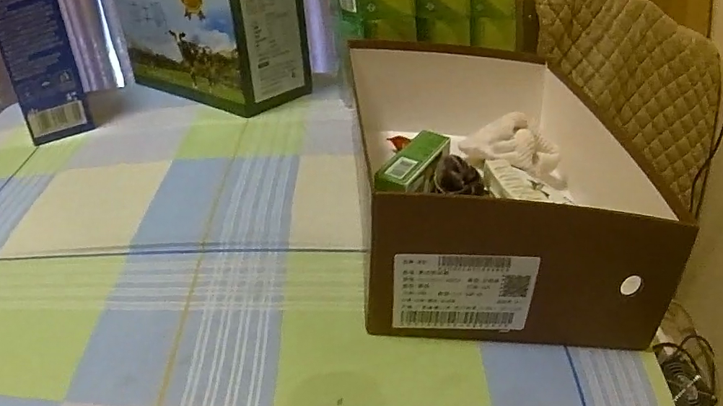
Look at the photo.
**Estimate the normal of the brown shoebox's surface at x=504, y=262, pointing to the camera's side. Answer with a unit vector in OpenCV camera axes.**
[0.04, 0.52, -0.86]

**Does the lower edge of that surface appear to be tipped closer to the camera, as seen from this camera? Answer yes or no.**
No

